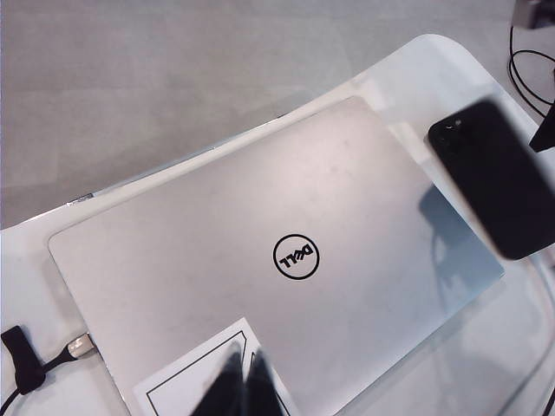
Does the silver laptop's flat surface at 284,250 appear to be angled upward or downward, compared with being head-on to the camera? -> up
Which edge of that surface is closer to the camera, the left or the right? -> the left edge
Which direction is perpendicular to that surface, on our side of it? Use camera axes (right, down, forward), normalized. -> x=0.16, y=-0.40, z=-0.90
